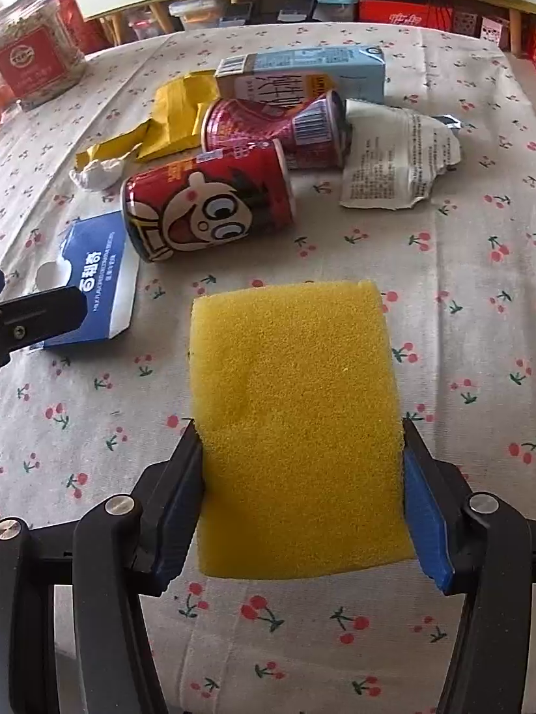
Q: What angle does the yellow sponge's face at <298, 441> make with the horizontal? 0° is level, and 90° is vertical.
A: 7 degrees
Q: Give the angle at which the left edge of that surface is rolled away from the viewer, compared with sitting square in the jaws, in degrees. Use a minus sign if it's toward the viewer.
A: 3
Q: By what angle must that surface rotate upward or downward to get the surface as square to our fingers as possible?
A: turn it down by 34 degrees
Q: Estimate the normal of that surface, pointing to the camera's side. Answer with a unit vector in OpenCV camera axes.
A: [-0.12, -0.26, -0.96]
